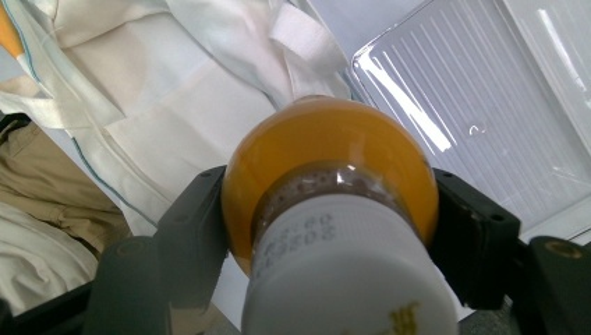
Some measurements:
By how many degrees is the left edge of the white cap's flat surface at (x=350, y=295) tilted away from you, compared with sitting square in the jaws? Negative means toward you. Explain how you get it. Normal (right, down, forward): x=-0.03, y=0.10, z=-0.99
Line between the fingertips: x=1.00, y=0.01, z=0.01
Result: 2
